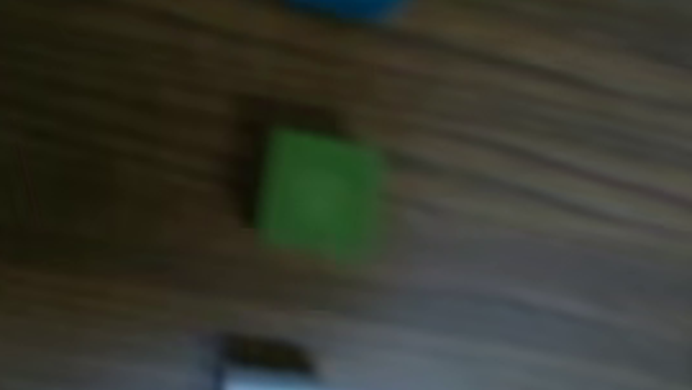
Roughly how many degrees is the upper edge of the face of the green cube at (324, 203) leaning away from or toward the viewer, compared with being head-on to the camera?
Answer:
away by 2 degrees
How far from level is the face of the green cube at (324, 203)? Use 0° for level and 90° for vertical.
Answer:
2 degrees
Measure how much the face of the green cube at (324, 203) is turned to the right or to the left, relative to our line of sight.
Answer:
right by 6 degrees
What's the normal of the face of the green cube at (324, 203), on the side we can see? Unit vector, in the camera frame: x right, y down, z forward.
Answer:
[0.13, -0.05, -0.99]
